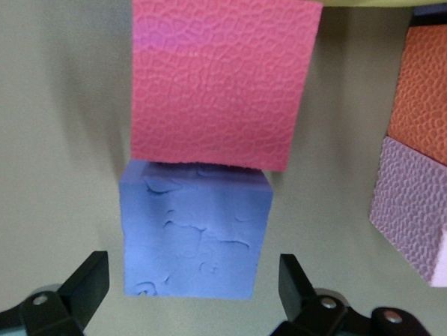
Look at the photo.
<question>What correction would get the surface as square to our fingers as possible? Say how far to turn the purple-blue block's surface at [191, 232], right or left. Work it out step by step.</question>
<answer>Normal (right, down, forward): (0.05, 0.38, -0.92)
Fingers: (-0.03, -0.12, 0.99)
Result: turn it left by 1 degree</answer>
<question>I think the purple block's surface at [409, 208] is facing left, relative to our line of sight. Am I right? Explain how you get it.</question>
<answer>Normal (right, down, forward): (-1.00, 0.06, -0.05)
Result: yes</answer>
